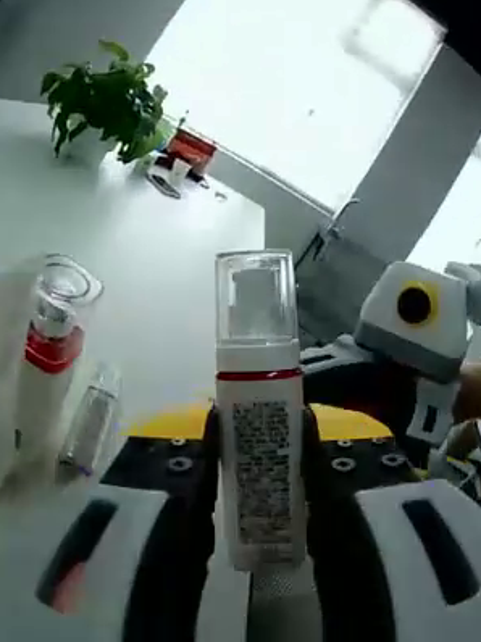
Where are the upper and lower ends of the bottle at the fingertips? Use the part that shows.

column 257, row 252 and column 263, row 569

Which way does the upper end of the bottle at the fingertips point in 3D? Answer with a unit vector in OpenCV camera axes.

(-0.02, -1.00, 0.09)

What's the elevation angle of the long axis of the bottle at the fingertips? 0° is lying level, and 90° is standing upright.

44°

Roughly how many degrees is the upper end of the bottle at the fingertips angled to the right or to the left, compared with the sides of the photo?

1° left

